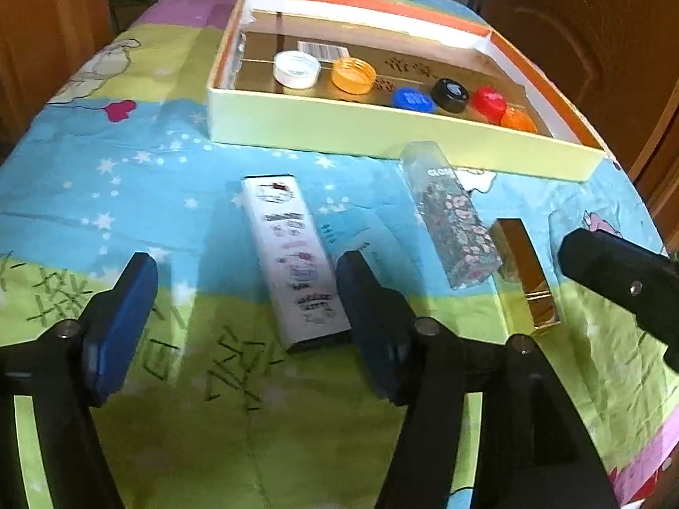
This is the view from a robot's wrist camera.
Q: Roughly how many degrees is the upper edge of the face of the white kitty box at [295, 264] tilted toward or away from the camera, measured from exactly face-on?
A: 31° away
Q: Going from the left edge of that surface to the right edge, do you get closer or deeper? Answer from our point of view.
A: deeper
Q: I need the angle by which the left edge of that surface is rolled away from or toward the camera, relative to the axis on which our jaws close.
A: 3° toward
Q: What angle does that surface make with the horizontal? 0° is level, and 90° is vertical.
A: 0°
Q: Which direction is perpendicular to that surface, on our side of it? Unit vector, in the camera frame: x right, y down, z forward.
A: (0.27, -0.53, -0.81)
